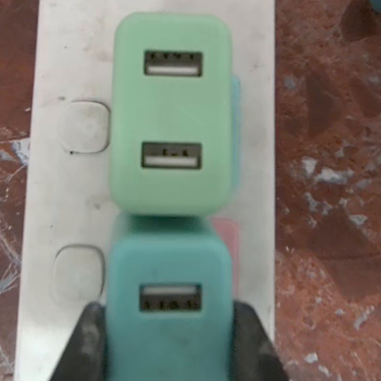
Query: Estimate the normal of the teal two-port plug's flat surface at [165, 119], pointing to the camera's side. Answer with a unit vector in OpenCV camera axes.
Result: x=0.10, y=0.09, z=-0.99
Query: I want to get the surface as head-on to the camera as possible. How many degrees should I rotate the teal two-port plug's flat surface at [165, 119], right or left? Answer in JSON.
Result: {"turn": "left", "degrees": 3}
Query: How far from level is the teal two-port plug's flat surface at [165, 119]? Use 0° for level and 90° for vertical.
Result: 3 deg
